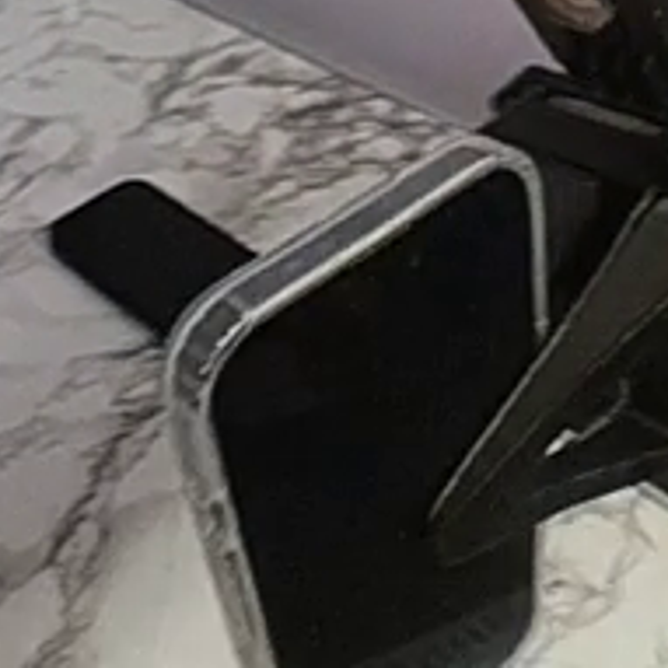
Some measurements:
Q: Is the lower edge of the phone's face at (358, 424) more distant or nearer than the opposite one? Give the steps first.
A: Normal (right, down, forward): (0.56, 0.42, -0.71)
Result: more distant
